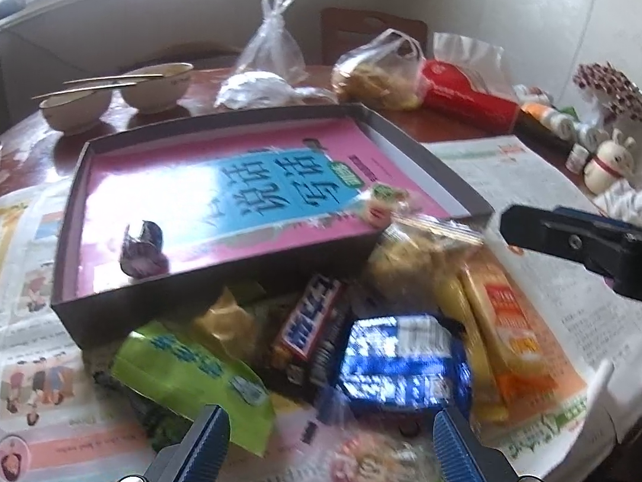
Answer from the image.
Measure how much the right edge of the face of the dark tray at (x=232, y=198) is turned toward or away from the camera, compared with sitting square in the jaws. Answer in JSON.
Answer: {"direction": "away", "degrees": 7}
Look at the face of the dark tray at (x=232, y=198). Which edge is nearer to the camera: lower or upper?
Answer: The lower edge
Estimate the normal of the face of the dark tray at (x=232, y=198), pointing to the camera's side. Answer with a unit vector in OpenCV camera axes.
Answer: x=0.11, y=-0.75, z=-0.65
